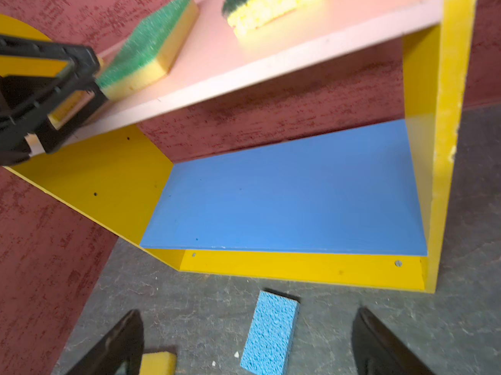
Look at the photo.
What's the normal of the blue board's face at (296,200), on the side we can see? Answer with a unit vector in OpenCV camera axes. (-0.45, -0.55, -0.70)
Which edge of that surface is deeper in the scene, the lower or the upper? the upper edge
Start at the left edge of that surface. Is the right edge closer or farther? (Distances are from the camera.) closer
